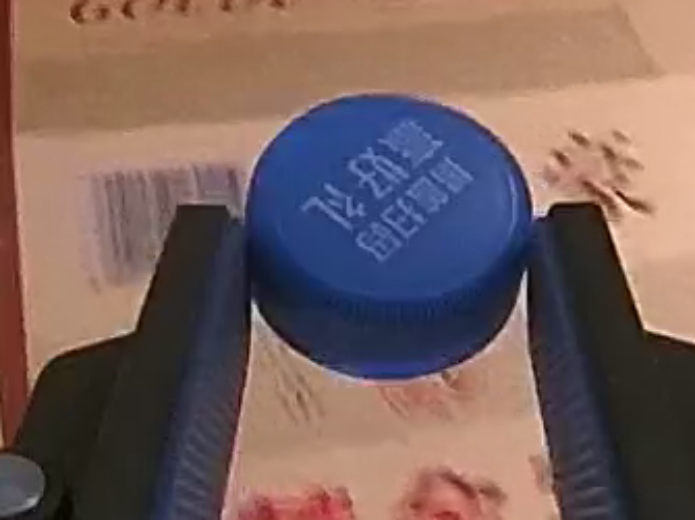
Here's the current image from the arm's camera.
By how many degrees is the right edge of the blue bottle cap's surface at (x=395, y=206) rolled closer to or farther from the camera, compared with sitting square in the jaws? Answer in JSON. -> {"direction": "farther", "degrees": 1}
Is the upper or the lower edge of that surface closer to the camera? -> lower
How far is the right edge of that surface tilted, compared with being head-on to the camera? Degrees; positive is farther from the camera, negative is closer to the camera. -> 2
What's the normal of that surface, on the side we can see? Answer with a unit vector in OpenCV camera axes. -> [0.00, -0.44, -0.90]
